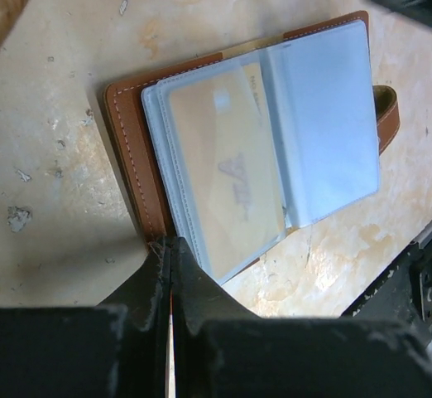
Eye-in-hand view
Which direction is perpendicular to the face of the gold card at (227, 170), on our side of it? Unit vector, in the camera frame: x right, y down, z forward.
x=0.64, y=0.12, z=-0.76
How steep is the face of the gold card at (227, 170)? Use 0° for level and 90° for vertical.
1°
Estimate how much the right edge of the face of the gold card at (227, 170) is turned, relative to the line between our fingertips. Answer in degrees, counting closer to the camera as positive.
-33
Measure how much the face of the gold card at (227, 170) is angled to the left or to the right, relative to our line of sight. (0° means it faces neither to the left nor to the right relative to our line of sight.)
42° right
